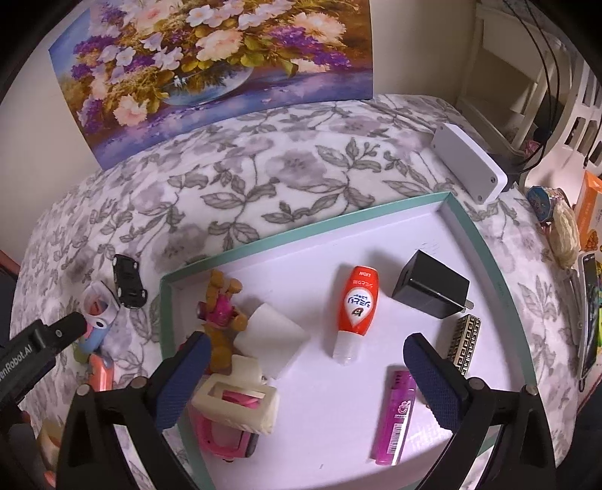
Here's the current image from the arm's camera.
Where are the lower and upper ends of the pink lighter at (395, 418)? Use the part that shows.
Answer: (380, 465) and (405, 368)
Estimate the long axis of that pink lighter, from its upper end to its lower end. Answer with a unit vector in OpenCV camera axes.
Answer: [-0.21, 0.87, -0.44]
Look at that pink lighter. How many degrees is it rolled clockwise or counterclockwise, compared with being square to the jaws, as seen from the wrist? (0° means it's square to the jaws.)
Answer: 15 deg CW
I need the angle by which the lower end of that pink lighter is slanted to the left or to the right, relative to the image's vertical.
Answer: 14 deg left
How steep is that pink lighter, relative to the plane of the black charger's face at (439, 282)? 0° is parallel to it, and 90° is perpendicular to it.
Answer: 2 deg
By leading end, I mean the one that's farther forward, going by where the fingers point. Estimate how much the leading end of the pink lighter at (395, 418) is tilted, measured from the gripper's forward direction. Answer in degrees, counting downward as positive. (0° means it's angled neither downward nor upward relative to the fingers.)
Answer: -53
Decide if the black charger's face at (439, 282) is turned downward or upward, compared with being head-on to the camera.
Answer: up
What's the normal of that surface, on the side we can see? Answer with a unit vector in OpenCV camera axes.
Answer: [-0.04, -0.43, -0.90]
